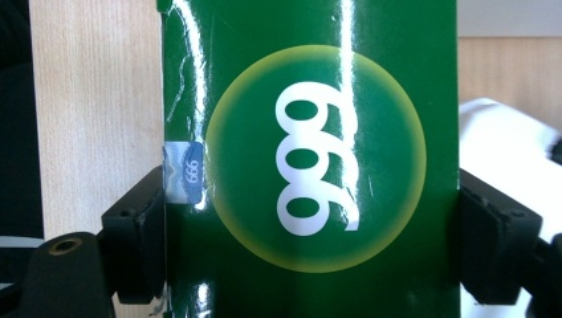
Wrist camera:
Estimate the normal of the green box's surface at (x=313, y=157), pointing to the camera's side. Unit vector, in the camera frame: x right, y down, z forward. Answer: (0.01, 0.01, -1.00)
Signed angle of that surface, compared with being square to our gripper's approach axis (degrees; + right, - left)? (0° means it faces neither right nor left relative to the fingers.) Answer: 0
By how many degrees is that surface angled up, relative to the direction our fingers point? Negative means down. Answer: 17
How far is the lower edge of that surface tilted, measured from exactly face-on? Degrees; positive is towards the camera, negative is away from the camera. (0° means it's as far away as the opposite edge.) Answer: 0
